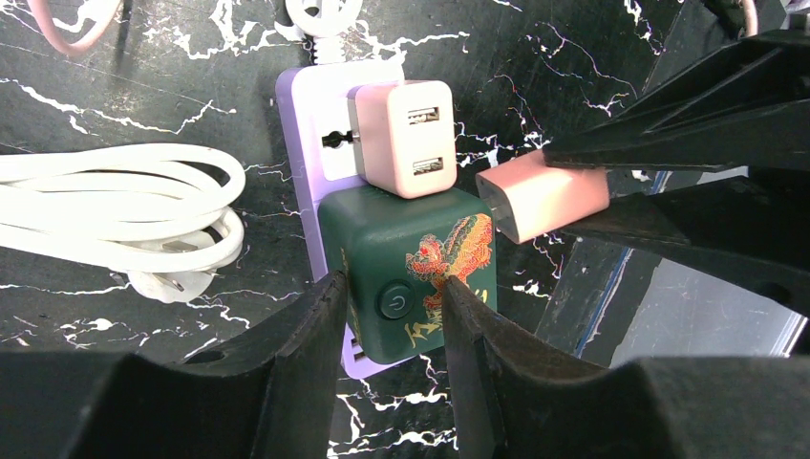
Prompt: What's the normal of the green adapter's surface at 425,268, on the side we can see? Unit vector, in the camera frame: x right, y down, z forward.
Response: x=0.39, y=0.27, z=-0.88

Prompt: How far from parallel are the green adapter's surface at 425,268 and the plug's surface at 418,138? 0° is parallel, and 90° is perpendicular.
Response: 3°.

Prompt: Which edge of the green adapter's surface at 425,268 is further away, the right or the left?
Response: The right edge.

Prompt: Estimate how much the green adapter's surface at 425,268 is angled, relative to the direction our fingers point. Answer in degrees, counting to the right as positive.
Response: 25

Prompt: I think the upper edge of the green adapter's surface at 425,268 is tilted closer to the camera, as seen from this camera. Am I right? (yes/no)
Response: Yes.

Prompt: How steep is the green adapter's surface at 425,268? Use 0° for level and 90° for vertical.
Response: 5°.

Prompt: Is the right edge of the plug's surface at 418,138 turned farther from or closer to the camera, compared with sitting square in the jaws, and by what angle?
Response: 24° farther from the camera.

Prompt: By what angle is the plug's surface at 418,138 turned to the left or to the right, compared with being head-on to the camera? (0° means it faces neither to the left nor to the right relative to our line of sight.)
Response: 27° to the right.

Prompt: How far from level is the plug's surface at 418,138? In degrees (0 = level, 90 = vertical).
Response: 3°.

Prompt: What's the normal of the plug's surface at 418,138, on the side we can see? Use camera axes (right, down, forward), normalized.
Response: x=0.43, y=0.26, z=-0.87

